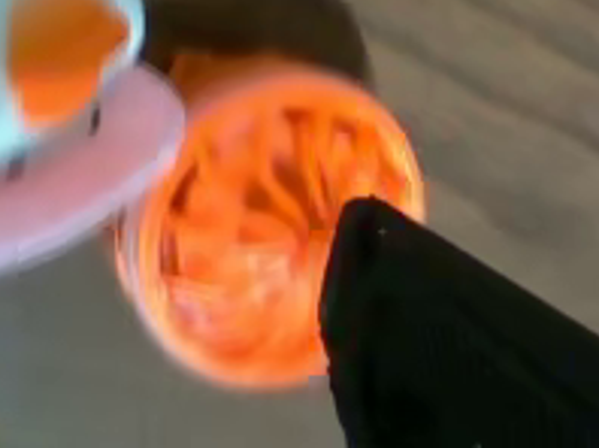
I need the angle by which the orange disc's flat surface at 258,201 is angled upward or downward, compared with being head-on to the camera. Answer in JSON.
{"direction": "down", "degrees": 20}
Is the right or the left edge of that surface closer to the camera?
the left edge
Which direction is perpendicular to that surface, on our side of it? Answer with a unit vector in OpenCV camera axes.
x=0.44, y=0.33, z=-0.84
